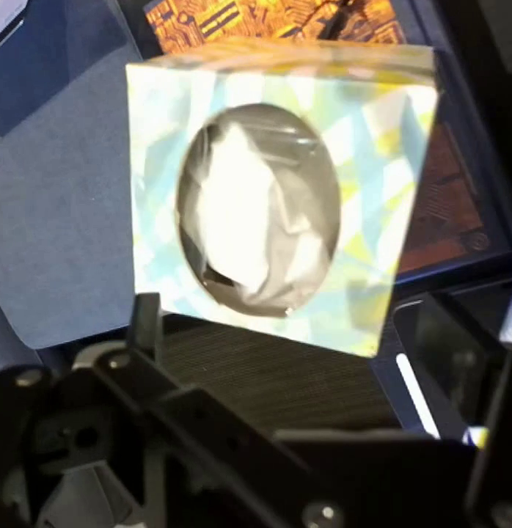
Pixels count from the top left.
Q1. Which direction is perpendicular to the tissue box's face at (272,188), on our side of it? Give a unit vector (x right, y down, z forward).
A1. (-0.25, 0.50, -0.83)

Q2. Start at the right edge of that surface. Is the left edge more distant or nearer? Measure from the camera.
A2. More distant.

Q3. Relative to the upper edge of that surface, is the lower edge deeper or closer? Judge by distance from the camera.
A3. Deeper.

